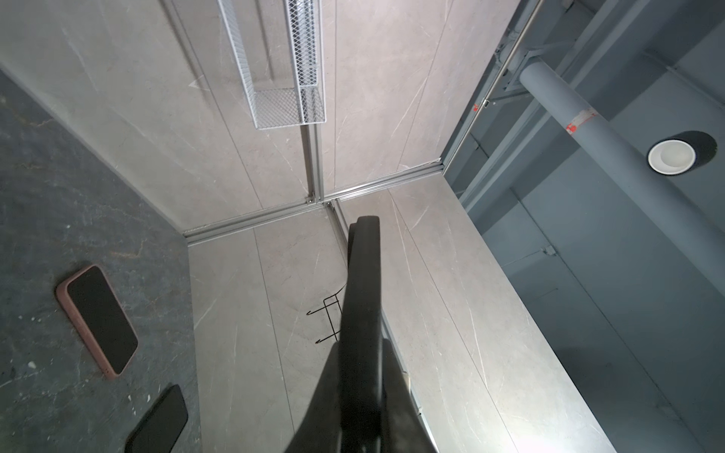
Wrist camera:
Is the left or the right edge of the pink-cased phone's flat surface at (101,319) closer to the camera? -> The left edge
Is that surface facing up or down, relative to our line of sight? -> Up
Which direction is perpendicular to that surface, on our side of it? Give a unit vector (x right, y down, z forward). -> [0.93, -0.27, 0.24]
